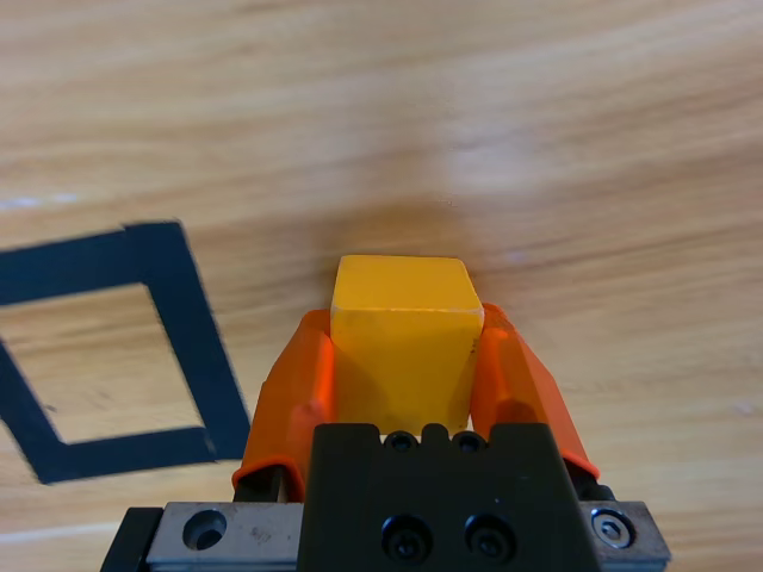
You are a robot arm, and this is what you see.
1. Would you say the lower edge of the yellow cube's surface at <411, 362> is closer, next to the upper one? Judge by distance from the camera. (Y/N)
N
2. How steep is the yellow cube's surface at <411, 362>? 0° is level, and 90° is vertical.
3°
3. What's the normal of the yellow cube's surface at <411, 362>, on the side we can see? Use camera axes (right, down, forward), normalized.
(0.01, 0.44, -0.90)
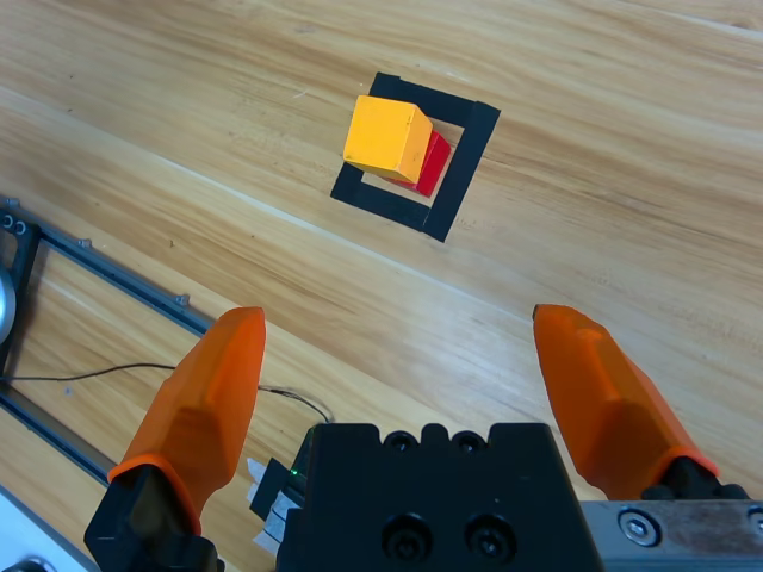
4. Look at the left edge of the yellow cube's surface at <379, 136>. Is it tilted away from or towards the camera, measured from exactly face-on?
Away
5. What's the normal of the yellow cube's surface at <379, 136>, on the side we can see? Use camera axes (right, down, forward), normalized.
(-0.40, 0.03, -0.91)
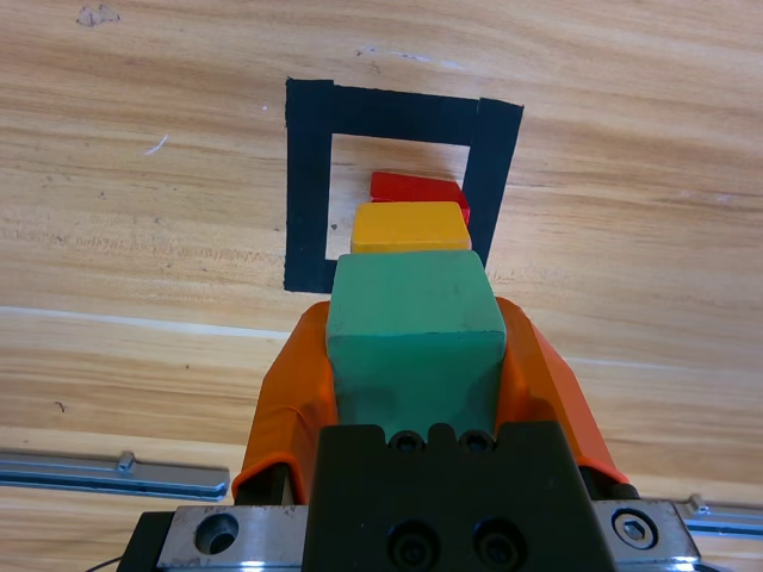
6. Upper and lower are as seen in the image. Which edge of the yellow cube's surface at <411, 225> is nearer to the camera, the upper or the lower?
Lower
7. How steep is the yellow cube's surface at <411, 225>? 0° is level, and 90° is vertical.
85°
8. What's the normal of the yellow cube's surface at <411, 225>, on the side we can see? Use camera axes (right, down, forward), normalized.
(-0.05, -0.84, -0.54)
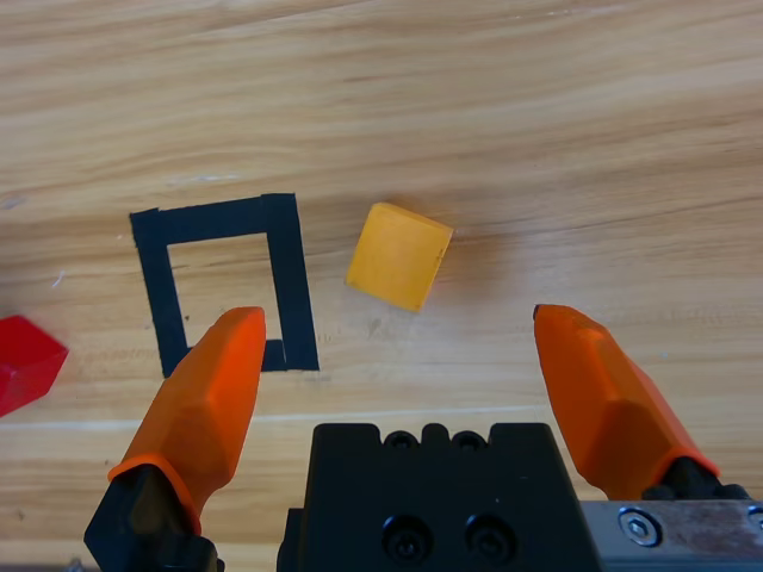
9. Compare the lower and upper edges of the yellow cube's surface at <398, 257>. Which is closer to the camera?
Upper
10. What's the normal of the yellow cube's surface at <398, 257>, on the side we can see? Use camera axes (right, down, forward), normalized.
(-0.17, 0.21, -0.96)
